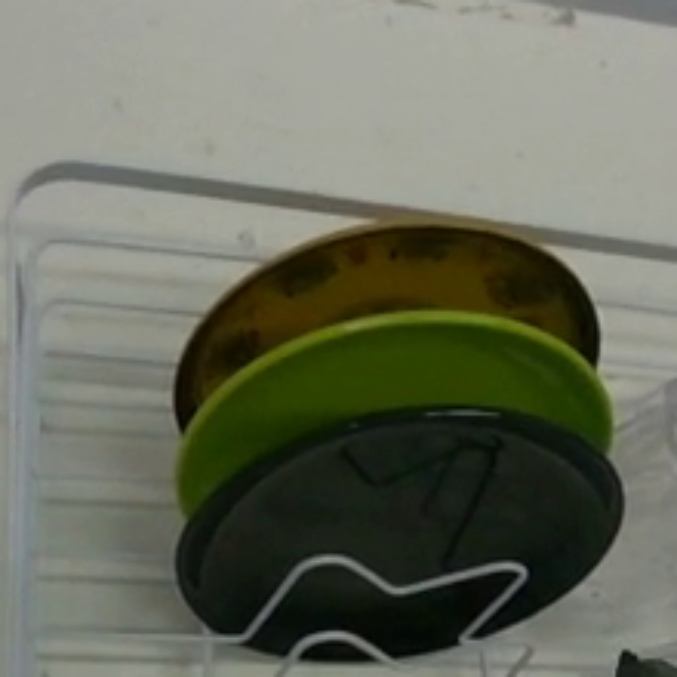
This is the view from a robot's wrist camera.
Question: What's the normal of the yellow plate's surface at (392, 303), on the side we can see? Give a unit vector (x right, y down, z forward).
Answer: (0.20, 0.40, -0.89)

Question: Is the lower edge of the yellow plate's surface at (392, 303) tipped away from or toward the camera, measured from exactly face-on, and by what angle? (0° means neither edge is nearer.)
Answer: away by 23 degrees

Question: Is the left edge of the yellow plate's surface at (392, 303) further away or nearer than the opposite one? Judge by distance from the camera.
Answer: nearer

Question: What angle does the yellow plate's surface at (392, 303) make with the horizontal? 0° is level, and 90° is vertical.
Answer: 53 degrees

